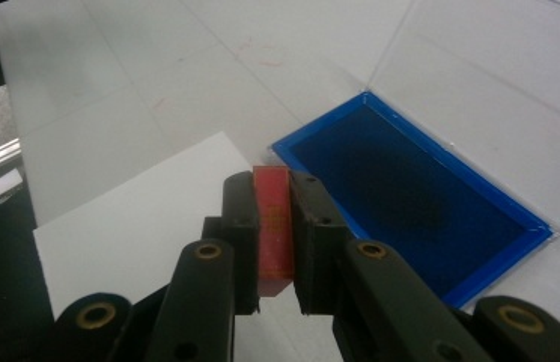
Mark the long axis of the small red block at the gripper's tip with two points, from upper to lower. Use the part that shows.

(x=272, y=165) and (x=278, y=281)

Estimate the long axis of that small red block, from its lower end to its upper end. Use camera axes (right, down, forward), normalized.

[-0.06, -0.85, 0.53]

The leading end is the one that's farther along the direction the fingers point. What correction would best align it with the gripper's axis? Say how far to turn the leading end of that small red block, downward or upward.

turn it 40° down

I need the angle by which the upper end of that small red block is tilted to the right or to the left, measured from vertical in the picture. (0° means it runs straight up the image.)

3° left

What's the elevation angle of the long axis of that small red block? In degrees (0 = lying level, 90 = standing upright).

0°

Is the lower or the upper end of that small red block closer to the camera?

lower

